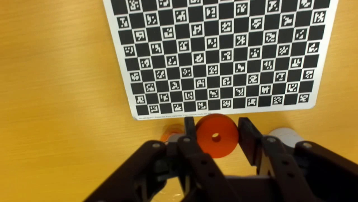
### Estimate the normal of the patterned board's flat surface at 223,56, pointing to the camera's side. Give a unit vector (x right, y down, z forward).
(-0.04, 0.46, -0.89)

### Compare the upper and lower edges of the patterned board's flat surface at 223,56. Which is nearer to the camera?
Upper.

